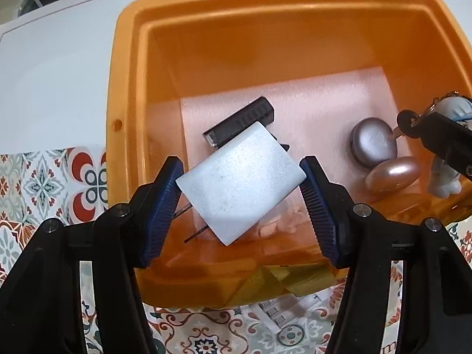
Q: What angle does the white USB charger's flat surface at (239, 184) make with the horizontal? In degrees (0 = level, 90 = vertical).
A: 4°
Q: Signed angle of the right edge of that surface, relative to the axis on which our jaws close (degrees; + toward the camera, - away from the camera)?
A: -4
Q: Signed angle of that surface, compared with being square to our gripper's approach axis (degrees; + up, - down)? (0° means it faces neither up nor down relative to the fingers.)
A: 40
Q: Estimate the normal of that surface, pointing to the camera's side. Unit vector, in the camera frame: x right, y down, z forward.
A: (0.06, -0.12, -0.99)
